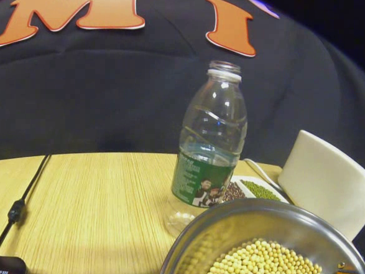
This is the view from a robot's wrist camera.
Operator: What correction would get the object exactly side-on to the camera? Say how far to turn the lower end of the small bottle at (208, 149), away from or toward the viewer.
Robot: turn it 8° toward the viewer
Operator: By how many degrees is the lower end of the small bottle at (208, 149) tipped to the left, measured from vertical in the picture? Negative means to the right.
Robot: 15
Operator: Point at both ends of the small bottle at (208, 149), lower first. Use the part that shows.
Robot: (178, 237) and (225, 61)
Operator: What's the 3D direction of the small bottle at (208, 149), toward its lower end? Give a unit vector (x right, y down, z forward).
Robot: (-0.22, 0.97, 0.07)
